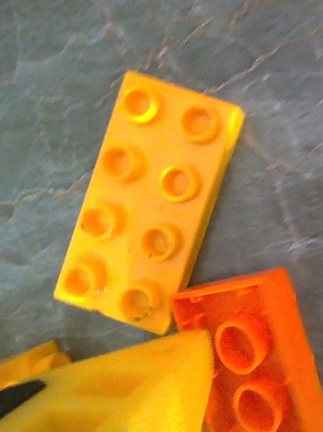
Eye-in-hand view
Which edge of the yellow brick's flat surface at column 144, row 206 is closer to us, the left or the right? the right edge
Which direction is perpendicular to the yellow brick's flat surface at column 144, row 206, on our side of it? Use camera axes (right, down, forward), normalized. (-0.32, 0.03, -0.95)
